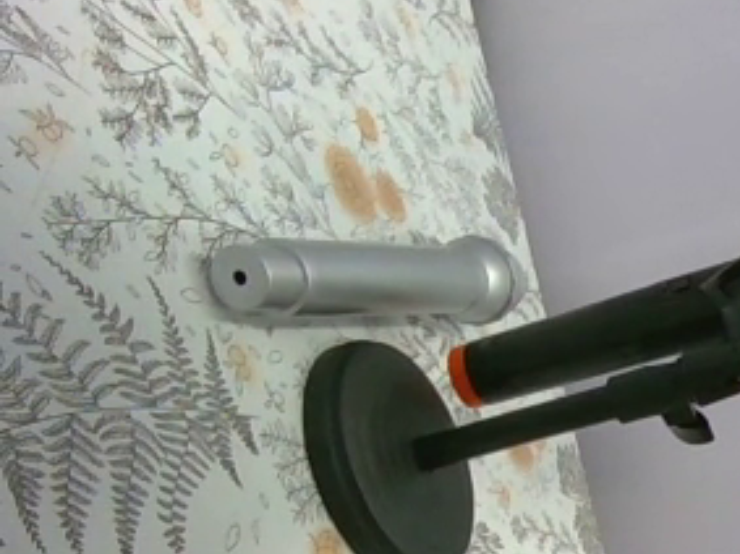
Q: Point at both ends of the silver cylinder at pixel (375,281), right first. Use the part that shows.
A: (524,284) and (209,277)
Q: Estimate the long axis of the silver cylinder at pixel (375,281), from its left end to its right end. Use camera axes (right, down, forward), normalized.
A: x=0.52, y=-0.01, z=0.86
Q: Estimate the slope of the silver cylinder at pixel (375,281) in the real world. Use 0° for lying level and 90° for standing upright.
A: 4 degrees
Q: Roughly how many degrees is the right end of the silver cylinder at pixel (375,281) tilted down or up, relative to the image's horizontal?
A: 1 degree down
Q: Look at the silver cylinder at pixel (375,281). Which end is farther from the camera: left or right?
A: the right end
